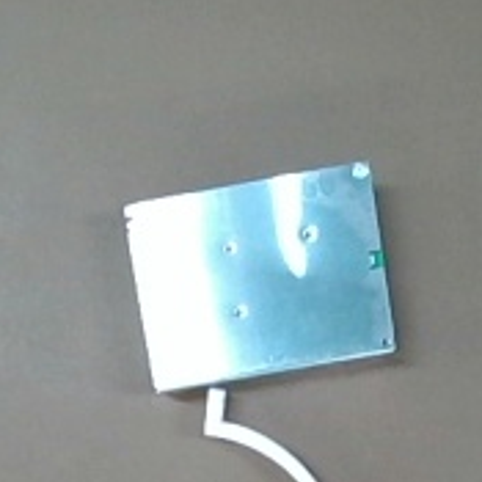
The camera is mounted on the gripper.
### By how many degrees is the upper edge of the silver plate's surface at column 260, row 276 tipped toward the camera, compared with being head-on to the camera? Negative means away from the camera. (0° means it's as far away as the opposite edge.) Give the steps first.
Normal (right, down, forward): x=-0.03, y=-0.13, z=-0.99
Result: -6

